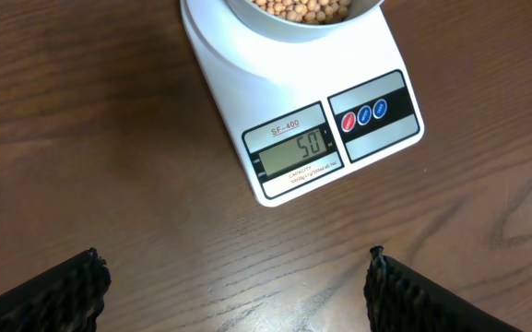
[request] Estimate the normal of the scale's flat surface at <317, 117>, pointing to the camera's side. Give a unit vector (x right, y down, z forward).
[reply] (0.24, 0.03, -0.97)
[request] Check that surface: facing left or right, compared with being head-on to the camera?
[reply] Right.
